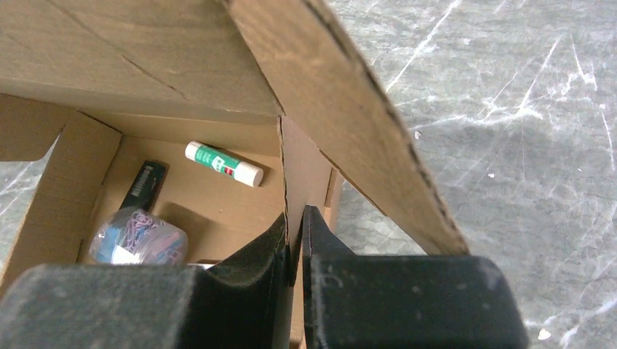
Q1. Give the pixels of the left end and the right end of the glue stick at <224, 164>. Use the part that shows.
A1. <186, 146> and <261, 180>

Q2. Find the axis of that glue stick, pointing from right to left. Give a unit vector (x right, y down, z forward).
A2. [-0.89, -0.37, 0.27]

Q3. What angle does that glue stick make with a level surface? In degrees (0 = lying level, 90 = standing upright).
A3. 1 degree

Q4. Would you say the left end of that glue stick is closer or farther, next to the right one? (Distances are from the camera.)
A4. farther

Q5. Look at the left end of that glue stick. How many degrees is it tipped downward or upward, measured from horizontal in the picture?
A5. 24 degrees up

